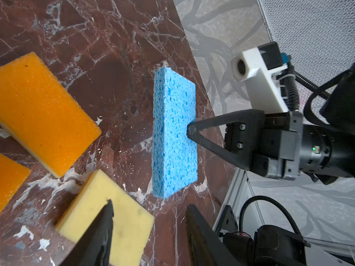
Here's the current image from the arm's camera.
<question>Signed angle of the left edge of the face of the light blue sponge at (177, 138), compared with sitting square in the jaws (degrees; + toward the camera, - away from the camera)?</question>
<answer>49</answer>
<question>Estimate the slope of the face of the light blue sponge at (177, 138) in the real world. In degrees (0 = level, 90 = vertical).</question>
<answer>12°</answer>
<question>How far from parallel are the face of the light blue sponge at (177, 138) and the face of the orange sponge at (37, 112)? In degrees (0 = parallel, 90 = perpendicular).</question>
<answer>11°</answer>
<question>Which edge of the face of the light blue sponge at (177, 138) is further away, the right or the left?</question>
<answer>Right</answer>
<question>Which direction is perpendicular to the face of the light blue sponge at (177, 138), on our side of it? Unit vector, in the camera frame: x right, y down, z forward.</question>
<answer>x=0.86, y=-0.01, z=-0.51</answer>
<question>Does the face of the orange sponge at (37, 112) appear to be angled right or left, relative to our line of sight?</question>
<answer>Right</answer>
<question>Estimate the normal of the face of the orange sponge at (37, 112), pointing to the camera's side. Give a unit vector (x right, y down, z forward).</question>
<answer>x=0.80, y=-0.19, z=-0.56</answer>
